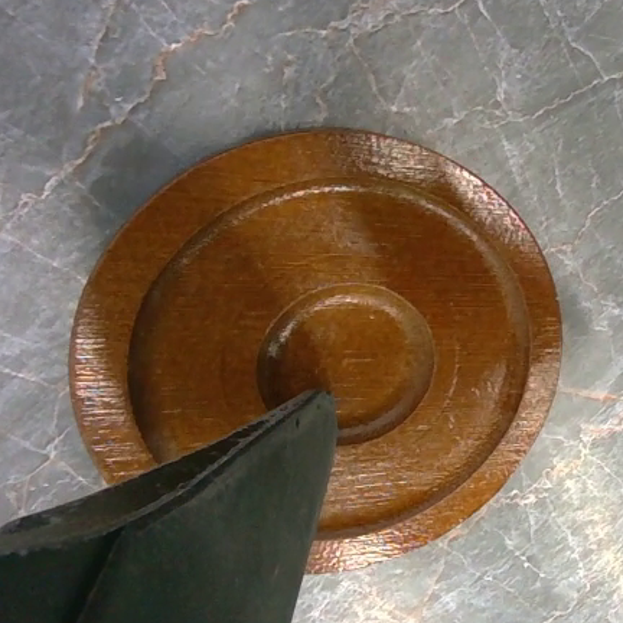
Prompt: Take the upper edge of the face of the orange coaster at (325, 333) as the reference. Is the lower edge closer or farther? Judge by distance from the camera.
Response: farther

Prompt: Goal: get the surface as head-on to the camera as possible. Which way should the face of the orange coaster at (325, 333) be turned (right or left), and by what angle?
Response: turn it left by 3 deg

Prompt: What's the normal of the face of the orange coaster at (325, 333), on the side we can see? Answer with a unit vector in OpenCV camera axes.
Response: x=0.03, y=0.28, z=-0.96

